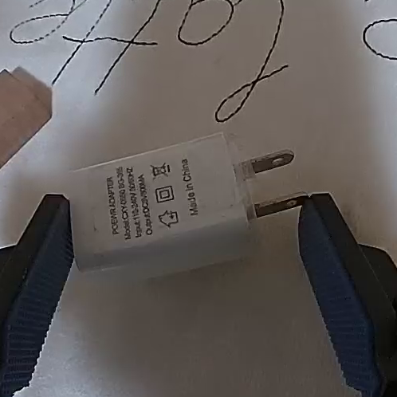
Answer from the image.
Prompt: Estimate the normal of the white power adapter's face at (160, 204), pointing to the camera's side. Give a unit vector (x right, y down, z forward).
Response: x=-0.21, y=-0.37, z=-0.91

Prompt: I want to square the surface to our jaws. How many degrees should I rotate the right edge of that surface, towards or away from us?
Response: turn it away from us by 13°

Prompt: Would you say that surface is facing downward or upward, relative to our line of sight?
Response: up

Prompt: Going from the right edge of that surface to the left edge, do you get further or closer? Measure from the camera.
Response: further

